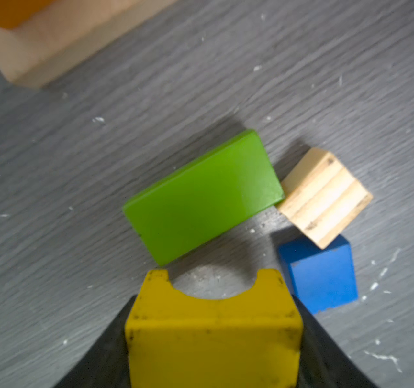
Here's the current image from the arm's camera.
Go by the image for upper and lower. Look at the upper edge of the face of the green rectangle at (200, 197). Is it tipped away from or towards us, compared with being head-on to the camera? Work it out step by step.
Normal (right, down, forward): [0.03, 0.29, -0.96]
Result: towards
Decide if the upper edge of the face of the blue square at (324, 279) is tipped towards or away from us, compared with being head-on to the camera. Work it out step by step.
Normal (right, down, forward): [0.02, 0.29, -0.96]
Result: towards
